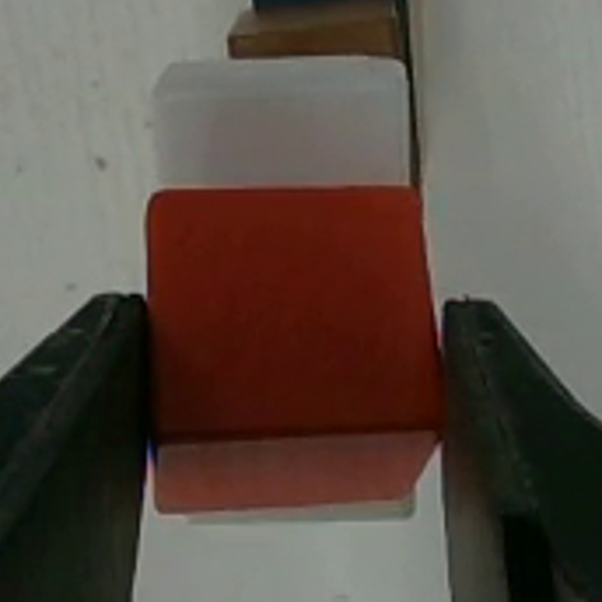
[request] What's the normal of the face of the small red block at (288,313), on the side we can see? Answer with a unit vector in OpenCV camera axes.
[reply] [0.03, -0.27, -0.96]
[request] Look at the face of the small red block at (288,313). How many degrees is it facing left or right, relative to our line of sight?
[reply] Right by 1°.
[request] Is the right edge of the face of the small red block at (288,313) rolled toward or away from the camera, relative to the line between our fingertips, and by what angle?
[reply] Away from the camera by 3°.
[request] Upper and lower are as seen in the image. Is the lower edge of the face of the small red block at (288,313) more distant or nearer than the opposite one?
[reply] Nearer.
